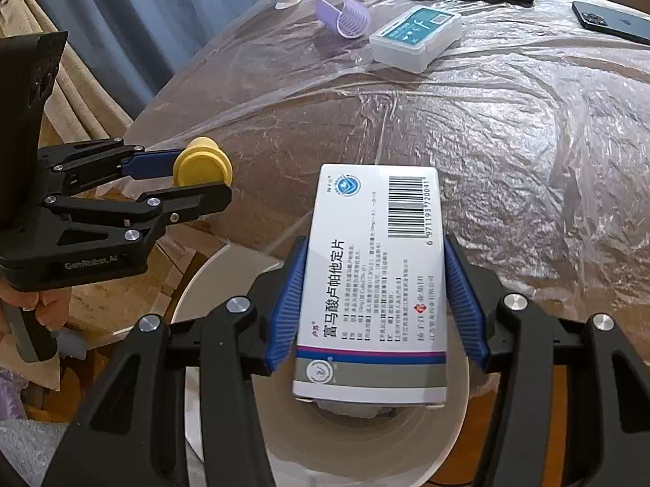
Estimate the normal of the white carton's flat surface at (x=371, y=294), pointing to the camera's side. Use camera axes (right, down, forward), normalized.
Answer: x=-0.13, y=-0.43, z=-0.89
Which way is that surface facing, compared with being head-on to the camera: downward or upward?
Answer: Up
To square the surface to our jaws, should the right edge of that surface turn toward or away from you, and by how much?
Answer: 0°
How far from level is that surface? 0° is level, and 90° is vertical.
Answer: 11°
